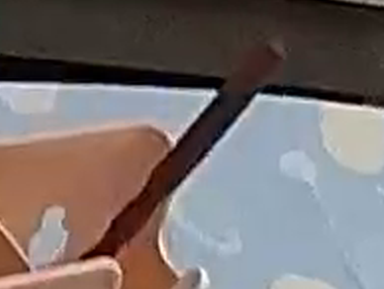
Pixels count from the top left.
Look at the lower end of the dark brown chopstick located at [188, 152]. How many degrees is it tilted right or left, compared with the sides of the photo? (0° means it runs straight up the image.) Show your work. Ends: lower [98, 261]; upper [277, 42]
Result: Left by 39 degrees.
